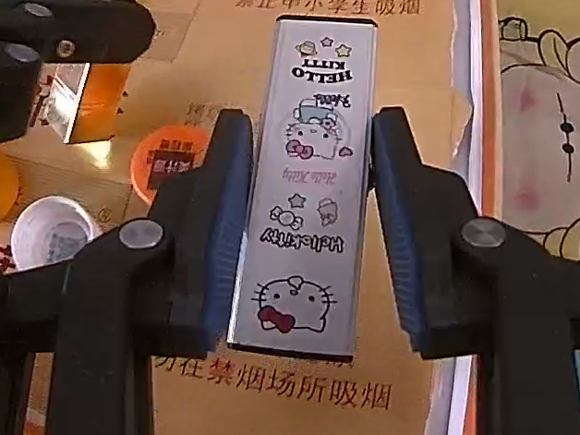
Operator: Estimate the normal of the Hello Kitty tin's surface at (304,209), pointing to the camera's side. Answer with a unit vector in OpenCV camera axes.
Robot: [-0.10, -0.22, -0.97]
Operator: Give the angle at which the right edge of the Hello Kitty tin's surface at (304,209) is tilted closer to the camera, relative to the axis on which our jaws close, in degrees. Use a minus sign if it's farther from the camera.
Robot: 4
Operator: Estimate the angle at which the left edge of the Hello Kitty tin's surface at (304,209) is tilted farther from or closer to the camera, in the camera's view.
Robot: farther by 5°
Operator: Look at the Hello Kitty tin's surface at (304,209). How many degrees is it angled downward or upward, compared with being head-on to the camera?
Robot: up by 13°
